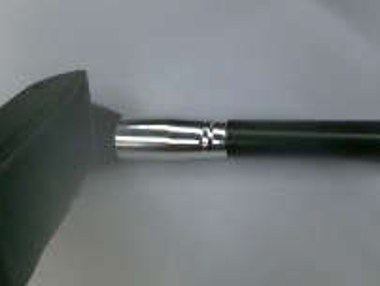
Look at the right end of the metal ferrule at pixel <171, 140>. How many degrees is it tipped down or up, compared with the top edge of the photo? 1 degree up
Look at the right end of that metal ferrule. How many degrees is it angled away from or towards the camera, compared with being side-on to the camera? 16 degrees towards
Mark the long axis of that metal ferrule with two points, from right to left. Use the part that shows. <225, 138> and <114, 141>
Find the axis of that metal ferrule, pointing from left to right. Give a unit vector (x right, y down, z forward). x=0.97, y=-0.01, z=-0.23
